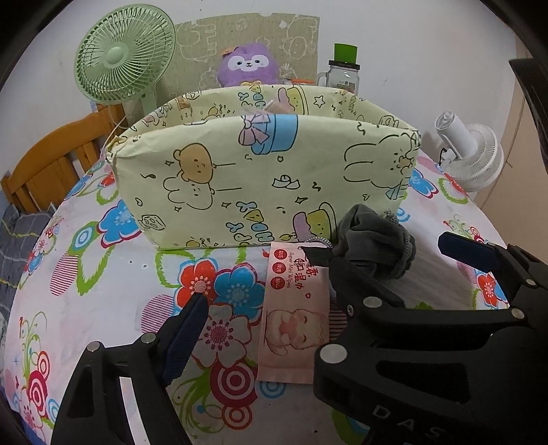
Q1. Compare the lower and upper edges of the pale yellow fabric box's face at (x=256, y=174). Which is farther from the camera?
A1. lower

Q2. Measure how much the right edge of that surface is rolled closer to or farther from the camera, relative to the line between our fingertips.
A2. 5 degrees farther

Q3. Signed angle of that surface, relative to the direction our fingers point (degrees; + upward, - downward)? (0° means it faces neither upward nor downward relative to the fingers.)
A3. -35

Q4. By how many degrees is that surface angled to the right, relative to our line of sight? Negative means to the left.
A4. 2

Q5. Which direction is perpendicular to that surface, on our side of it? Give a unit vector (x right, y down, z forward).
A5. x=0.09, y=0.71, z=-0.70

